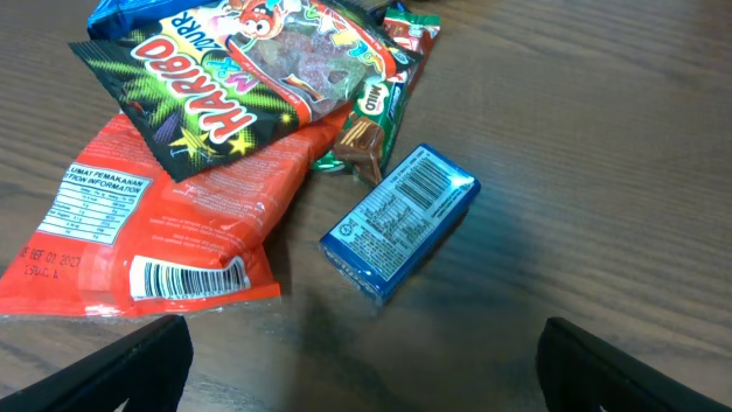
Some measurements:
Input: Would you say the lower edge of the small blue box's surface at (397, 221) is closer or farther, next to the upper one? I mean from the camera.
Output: closer
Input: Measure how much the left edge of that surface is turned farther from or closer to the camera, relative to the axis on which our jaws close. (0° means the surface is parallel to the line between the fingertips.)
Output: closer by 1 degree
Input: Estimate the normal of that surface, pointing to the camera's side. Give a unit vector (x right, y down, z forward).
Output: (0.04, -0.47, -0.88)
